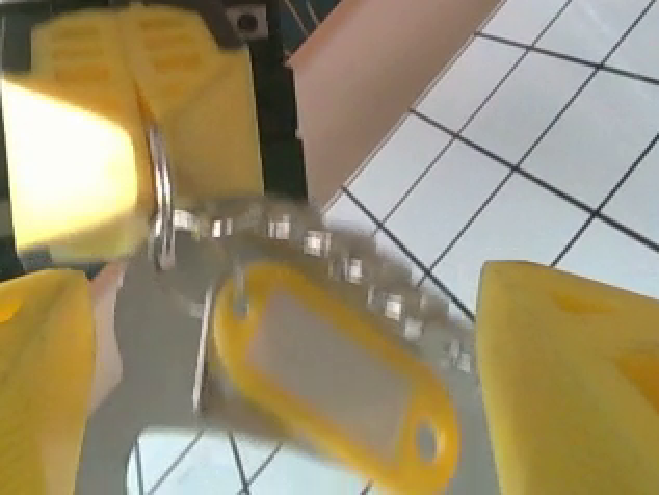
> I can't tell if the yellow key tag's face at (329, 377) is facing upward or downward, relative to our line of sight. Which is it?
down
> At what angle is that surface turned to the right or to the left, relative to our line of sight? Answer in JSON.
{"direction": "right", "degrees": 23}
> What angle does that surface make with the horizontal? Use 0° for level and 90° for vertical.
84°
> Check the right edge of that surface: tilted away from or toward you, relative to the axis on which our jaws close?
away
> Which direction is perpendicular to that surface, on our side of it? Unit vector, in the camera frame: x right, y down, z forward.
x=0.39, y=0.08, z=-0.92
